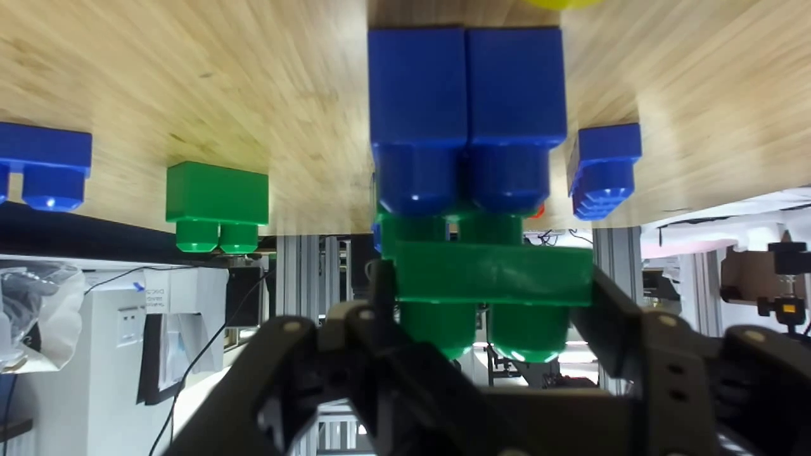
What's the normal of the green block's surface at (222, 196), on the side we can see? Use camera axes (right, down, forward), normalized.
(0.75, -0.05, -0.66)
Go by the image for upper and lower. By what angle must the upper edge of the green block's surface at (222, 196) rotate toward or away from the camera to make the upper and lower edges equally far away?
Turn it 6° toward the camera
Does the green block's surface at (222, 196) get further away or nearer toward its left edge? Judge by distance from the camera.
Nearer
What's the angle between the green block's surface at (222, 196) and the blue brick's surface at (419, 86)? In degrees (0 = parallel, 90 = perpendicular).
48°
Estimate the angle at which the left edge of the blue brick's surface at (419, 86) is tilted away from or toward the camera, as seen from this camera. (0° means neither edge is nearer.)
2° toward
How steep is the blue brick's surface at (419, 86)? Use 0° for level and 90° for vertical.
85°
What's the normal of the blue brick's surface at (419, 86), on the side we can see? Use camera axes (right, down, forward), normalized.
(0.00, -0.01, -1.00)
